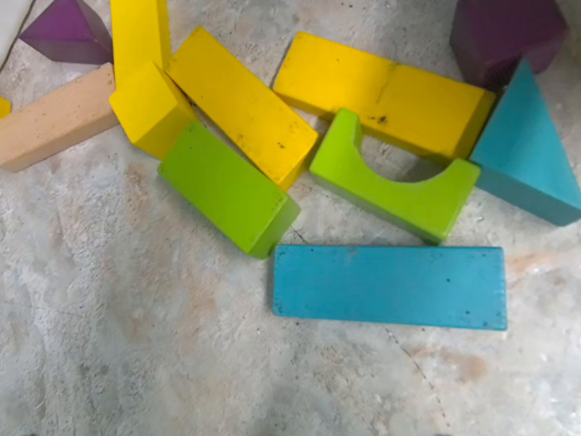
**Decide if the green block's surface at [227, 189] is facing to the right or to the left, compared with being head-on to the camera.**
Left

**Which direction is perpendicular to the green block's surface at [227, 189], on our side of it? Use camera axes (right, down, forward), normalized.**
x=-0.20, y=-0.15, z=-0.97

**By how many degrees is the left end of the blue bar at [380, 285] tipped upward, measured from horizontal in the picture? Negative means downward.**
3

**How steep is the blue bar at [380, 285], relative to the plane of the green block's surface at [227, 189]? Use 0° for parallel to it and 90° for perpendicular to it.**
2°

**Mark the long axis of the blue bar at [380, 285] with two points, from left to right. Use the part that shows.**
[273, 279] and [506, 293]

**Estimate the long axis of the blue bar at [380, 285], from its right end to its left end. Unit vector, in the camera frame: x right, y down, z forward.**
x=-0.97, y=-0.01, z=0.23

